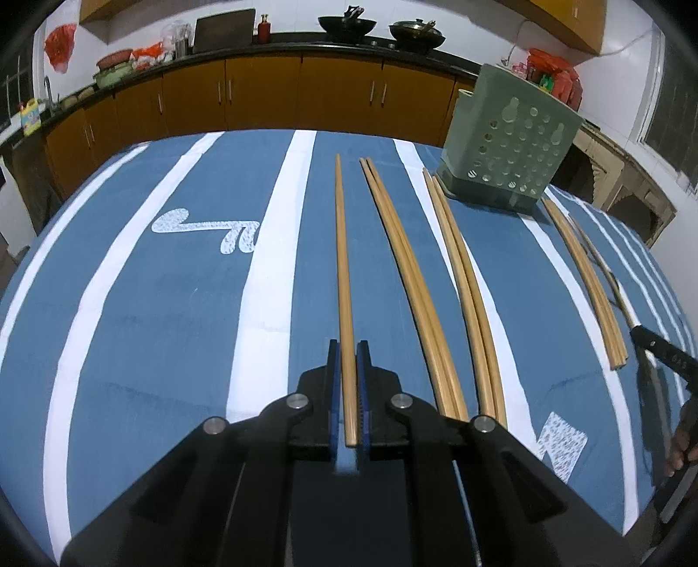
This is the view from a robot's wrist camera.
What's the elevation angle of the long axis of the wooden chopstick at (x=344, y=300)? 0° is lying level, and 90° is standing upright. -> 2°.
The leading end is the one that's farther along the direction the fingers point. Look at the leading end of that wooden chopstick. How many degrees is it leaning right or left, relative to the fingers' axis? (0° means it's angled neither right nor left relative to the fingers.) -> 3° left.
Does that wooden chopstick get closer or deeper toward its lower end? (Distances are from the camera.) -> Closer.
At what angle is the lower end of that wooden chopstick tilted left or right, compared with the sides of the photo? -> 3° right.
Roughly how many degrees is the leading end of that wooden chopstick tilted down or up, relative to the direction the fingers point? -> 34° up.
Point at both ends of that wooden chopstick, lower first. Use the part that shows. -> (x=353, y=446) and (x=336, y=154)
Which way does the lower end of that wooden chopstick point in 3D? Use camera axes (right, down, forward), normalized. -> (0.06, 0.75, -0.66)
